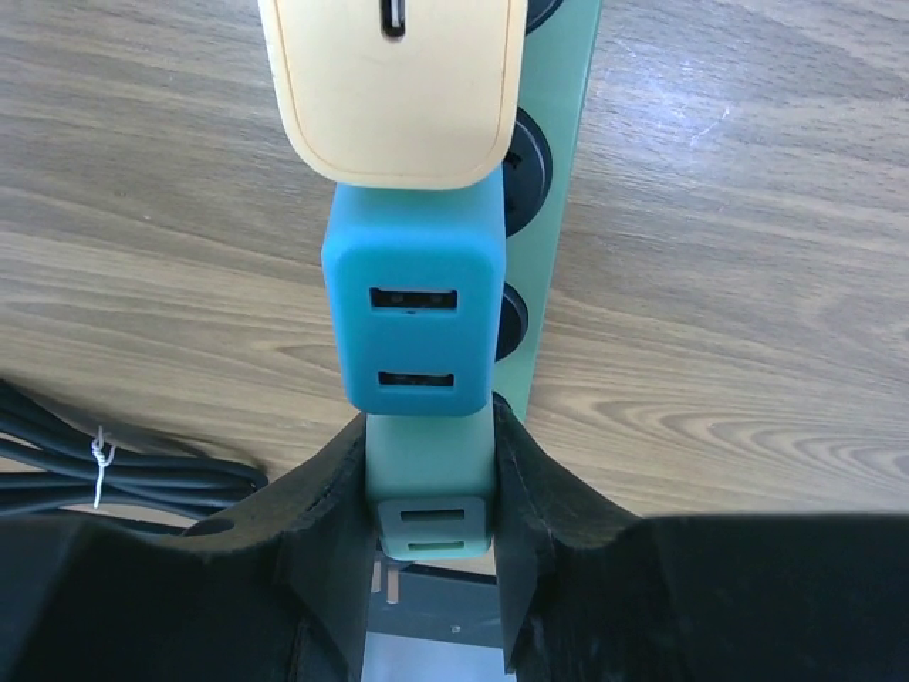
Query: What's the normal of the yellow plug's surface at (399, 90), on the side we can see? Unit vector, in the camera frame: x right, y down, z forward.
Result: x=0.01, y=0.73, z=-0.68
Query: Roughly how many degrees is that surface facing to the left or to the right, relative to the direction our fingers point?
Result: 0°
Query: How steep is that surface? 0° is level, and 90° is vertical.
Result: 4°
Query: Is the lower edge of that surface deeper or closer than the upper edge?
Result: deeper
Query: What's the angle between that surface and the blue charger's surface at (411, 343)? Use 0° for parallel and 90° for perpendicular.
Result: 1°
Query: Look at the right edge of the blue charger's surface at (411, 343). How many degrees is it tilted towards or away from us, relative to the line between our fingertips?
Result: 0°
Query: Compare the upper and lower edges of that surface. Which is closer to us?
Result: upper
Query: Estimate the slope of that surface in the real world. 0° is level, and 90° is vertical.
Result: 3°
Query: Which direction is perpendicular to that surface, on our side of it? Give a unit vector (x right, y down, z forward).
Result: x=0.00, y=0.73, z=-0.69
